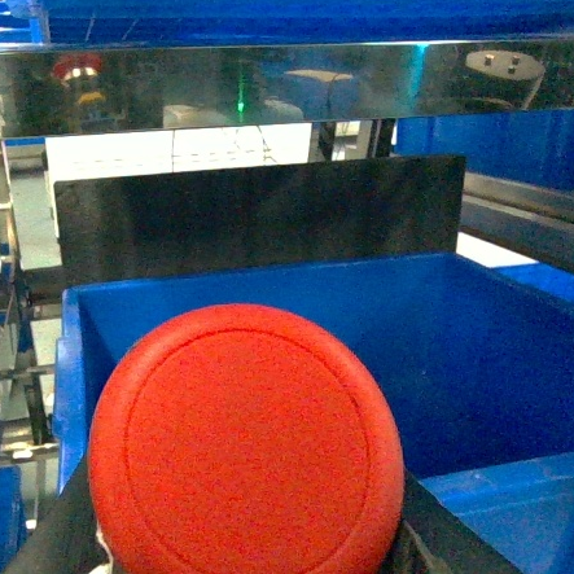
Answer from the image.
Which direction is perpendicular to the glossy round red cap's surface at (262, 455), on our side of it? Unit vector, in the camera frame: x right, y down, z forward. x=0.26, y=-0.22, z=-0.94
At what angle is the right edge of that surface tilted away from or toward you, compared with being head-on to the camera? Away from me by 12 deg
